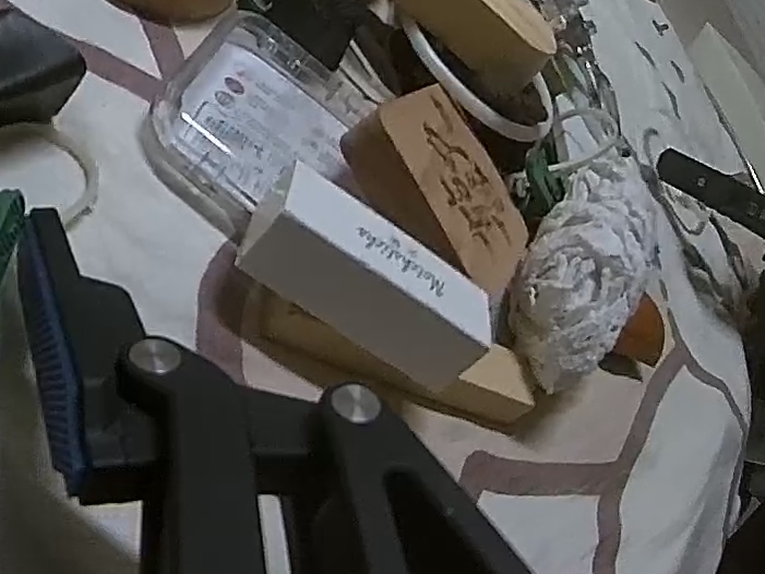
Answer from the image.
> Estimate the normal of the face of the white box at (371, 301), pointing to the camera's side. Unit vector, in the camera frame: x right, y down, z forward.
[-0.01, 0.64, -0.77]
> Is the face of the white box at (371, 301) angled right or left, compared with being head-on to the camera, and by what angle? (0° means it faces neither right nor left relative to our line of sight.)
2 degrees left
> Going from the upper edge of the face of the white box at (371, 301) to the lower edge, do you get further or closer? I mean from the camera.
Further
